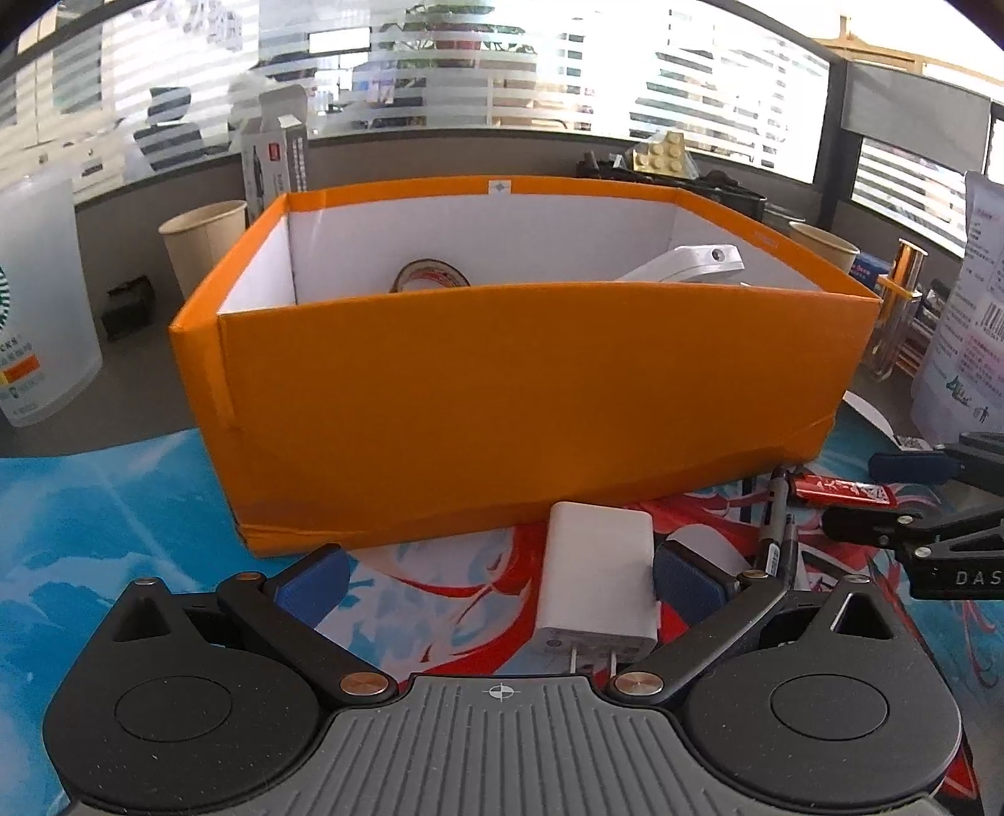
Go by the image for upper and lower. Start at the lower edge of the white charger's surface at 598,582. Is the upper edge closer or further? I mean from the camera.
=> further
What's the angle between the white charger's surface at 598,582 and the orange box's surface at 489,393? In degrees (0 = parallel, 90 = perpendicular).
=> 87°
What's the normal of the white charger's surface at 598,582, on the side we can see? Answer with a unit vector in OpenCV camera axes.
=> [0.00, -0.78, -0.62]
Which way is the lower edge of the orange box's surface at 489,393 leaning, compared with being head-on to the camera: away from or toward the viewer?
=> away
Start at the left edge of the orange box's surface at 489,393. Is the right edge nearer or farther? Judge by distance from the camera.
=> farther
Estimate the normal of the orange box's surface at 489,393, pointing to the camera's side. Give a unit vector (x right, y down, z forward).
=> [0.23, 0.56, -0.79]
